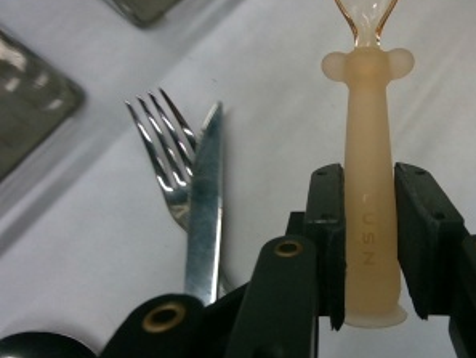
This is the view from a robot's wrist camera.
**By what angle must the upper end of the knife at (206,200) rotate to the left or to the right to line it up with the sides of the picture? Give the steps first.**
Ends: upper (213,102); lower (199,304)
Result: Turn it left by 4 degrees.

